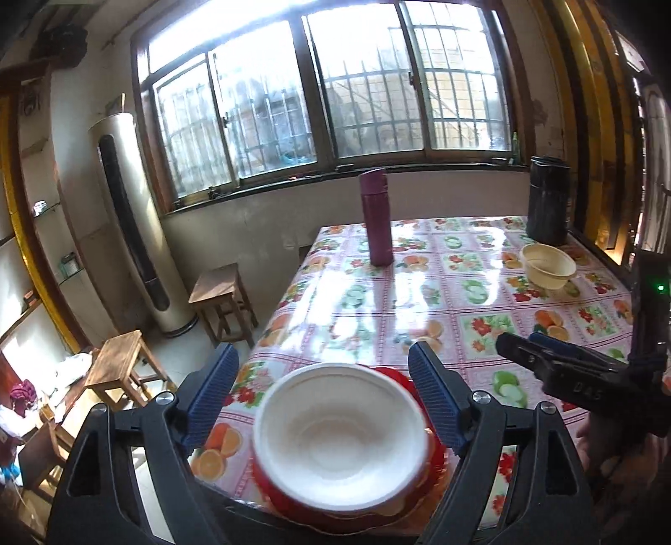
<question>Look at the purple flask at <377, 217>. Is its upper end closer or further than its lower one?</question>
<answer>Closer</answer>
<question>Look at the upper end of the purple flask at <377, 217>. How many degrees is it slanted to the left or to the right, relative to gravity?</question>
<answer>Left by 2°</answer>
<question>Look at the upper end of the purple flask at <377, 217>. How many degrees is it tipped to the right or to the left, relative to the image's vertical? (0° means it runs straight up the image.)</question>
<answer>Left by 7°</answer>
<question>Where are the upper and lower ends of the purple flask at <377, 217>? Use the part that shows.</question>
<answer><370, 169> and <383, 266></answer>
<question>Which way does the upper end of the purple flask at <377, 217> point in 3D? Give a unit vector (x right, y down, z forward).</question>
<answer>x=-0.18, y=-0.85, z=-0.50</answer>
